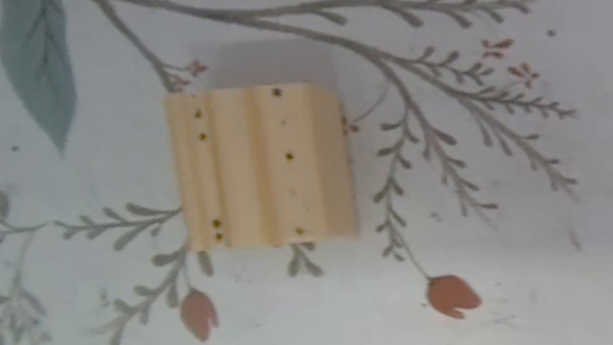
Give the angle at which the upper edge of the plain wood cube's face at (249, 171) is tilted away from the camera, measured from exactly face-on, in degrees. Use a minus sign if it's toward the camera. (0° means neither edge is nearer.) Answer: 2
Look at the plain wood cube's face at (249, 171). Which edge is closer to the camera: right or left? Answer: Right.
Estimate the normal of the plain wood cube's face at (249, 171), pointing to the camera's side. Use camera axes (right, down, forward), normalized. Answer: x=-0.44, y=-0.04, z=-0.89
